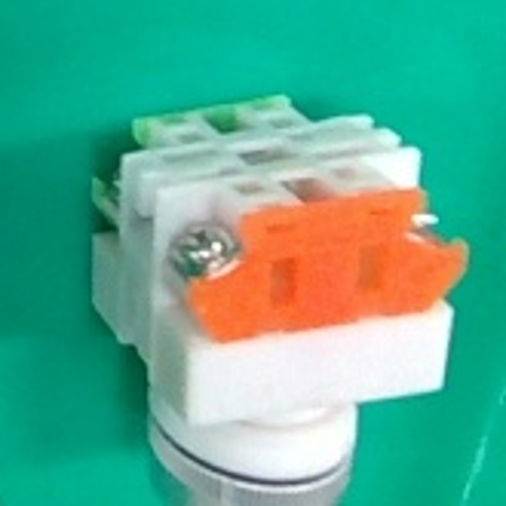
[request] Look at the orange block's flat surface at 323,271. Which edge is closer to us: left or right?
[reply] the left edge
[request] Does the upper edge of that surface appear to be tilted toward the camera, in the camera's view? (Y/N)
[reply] Y
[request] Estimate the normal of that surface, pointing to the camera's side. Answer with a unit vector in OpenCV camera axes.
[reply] x=0.51, y=0.34, z=-0.79
